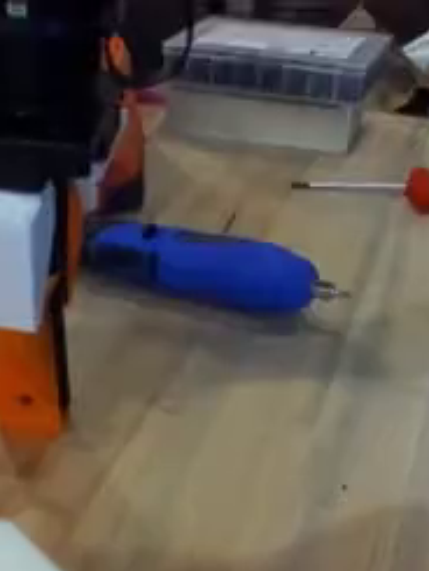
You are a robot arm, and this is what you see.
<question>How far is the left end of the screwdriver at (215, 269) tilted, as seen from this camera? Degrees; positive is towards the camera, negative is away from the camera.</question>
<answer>-18</answer>
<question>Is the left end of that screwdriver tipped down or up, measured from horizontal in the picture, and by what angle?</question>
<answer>Up by 12 degrees</answer>
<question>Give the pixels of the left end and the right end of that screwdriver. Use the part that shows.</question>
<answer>(84, 243) and (345, 296)</answer>
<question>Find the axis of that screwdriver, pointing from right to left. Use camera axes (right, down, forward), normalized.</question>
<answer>[-0.93, -0.20, 0.30]</answer>
